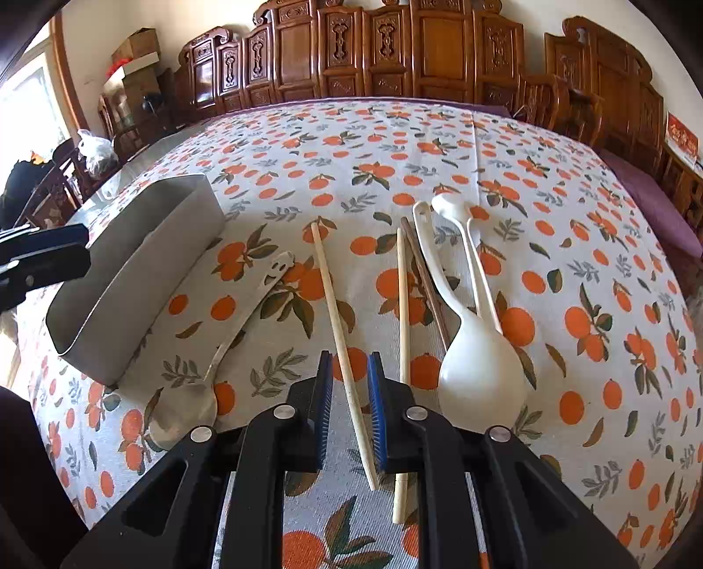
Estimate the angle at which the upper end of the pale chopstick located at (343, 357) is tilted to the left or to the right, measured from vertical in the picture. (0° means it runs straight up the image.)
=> 13° to the left.
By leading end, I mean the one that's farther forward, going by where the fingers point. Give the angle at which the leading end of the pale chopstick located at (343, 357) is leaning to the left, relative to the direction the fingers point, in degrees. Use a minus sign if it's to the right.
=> 15
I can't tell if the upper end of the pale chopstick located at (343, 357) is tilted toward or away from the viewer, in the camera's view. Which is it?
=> Away from the viewer.
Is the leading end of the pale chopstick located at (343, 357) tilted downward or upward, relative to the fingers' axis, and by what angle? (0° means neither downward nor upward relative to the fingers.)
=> 38° upward.
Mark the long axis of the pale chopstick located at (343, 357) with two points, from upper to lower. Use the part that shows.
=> (314, 222) and (375, 490)
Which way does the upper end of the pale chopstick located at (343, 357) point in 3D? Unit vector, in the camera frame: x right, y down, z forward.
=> [-0.22, -0.75, 0.62]
